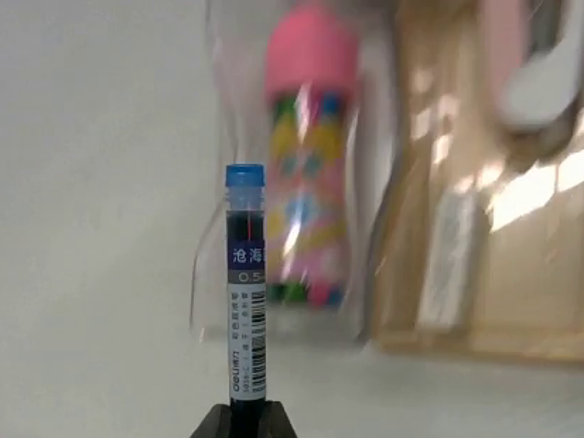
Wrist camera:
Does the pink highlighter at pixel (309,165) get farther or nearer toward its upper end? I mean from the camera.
Farther.
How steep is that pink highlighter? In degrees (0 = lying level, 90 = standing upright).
2°.
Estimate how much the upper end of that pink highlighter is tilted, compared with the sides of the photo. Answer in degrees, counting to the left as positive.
-2
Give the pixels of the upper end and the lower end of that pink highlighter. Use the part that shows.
(315,4) and (303,305)
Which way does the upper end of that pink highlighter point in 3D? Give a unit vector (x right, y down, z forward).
x=0.04, y=-0.98, z=0.21
